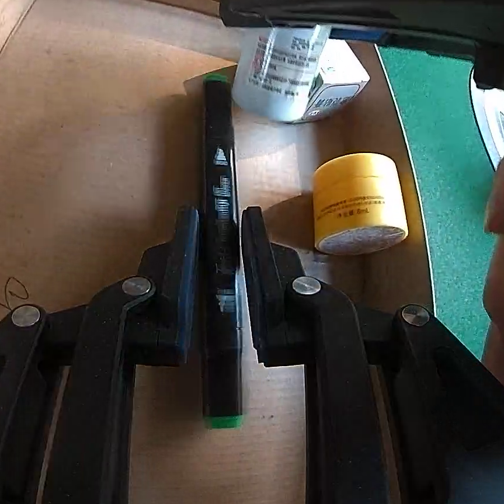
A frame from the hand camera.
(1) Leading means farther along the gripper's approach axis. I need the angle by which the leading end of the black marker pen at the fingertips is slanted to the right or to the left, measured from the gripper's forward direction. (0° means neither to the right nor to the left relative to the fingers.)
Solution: 0°
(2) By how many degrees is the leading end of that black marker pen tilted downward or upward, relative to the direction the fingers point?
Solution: 37° up
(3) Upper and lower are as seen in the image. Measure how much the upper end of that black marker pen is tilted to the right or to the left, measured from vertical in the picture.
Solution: 1° left
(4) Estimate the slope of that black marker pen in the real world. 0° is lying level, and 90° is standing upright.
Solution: 6°
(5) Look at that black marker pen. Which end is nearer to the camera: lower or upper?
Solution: lower
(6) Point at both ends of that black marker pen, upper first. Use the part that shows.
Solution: (217, 71) and (221, 427)
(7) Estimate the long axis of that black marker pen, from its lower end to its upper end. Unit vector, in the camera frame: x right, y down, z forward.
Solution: x=-0.05, y=-0.94, z=0.32
